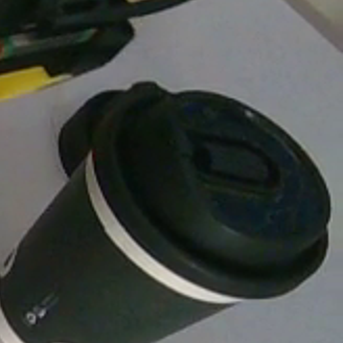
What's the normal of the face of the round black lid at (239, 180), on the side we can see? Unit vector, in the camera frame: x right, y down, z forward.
(0.63, -0.54, -0.57)
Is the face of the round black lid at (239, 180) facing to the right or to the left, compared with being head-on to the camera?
Right.
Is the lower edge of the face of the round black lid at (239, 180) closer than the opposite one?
Yep.
